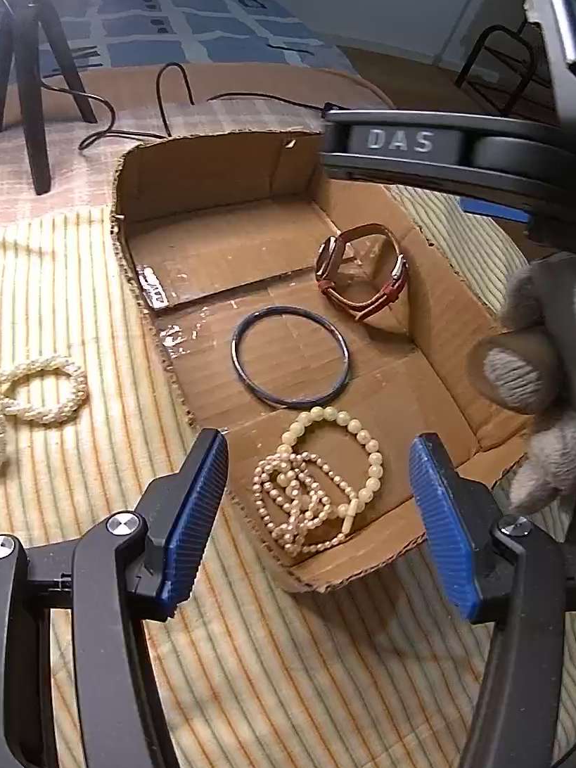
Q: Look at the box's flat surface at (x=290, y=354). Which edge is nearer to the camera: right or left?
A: left
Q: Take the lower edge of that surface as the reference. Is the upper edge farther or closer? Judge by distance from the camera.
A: farther
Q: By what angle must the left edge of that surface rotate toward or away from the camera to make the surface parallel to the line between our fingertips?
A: turn it 15° away from the camera
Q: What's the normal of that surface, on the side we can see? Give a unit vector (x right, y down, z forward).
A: [0.23, -0.44, -0.87]
